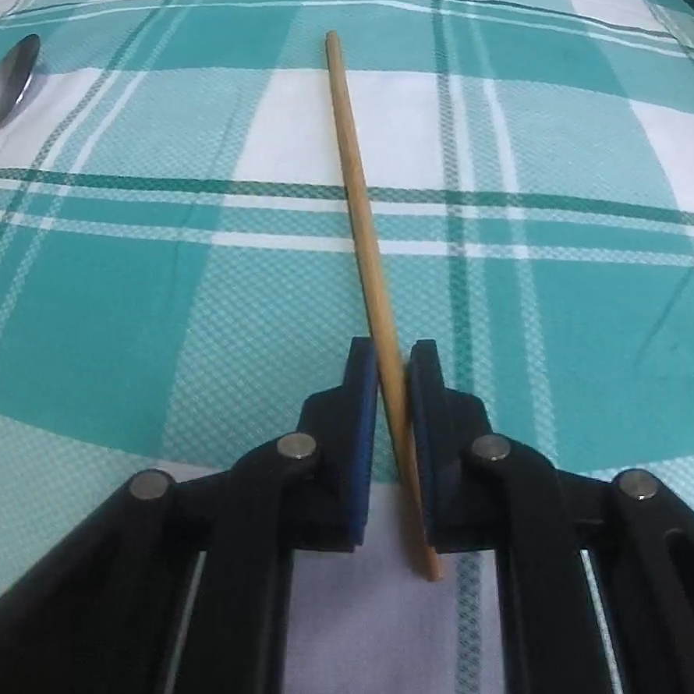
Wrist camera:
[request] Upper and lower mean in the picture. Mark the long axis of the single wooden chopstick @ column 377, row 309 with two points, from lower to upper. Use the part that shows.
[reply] column 431, row 582 and column 330, row 31
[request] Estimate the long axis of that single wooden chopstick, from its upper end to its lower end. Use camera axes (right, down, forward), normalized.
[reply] (0.12, 0.90, -0.41)
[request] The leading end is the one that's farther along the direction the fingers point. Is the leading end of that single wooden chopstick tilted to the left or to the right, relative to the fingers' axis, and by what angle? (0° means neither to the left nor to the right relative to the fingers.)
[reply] 12 deg left
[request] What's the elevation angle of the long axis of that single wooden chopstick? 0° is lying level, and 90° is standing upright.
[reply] 0 deg
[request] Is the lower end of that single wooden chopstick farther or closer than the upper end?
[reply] closer
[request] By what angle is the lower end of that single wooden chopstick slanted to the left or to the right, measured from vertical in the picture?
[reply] 10 deg right
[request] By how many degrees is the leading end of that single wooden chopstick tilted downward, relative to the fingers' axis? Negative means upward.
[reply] -37
